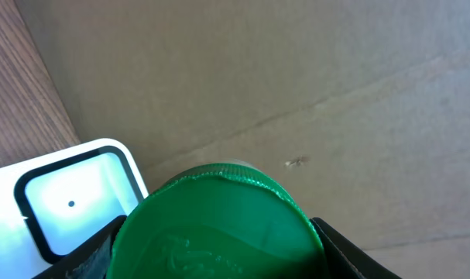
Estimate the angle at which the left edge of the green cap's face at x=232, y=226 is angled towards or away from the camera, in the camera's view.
1 degree away from the camera.
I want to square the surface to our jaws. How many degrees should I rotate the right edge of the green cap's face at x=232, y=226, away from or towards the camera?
Turn it 3 degrees away from the camera.
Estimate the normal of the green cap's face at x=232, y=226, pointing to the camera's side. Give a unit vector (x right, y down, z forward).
x=-0.01, y=-0.07, z=-1.00
